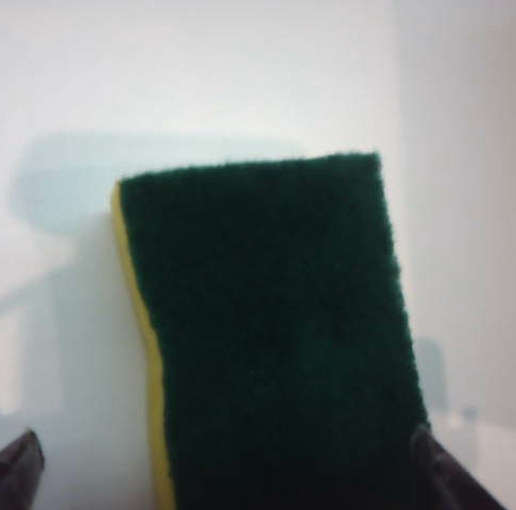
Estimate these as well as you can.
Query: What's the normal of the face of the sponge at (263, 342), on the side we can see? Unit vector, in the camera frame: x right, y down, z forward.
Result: x=0.33, y=-0.08, z=-0.94
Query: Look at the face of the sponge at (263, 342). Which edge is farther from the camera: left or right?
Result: Right
